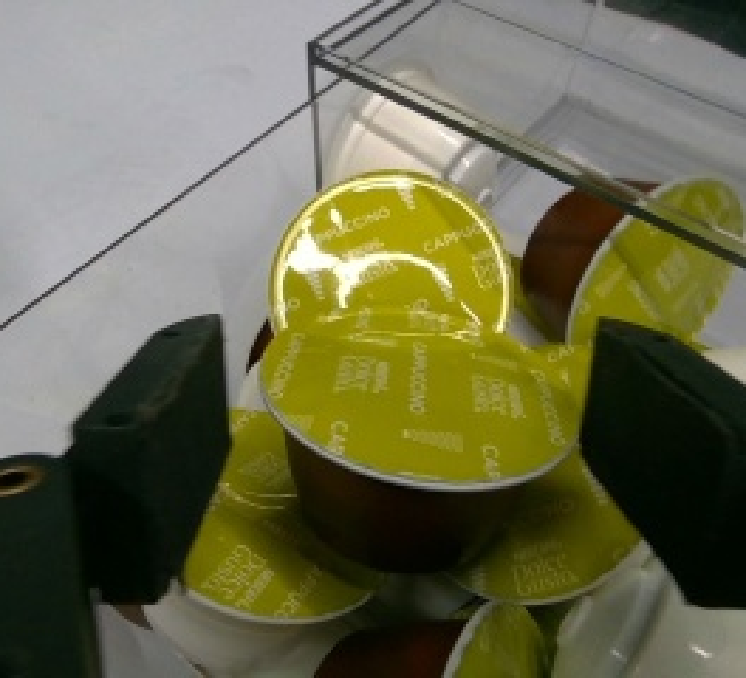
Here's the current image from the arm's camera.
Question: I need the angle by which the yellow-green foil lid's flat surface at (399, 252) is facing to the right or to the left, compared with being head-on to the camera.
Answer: 3° right.

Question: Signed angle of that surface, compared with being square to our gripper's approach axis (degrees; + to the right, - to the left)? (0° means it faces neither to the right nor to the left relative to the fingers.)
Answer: -2

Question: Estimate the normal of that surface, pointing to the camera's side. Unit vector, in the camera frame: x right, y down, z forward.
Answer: (0.00, -0.04, -1.00)

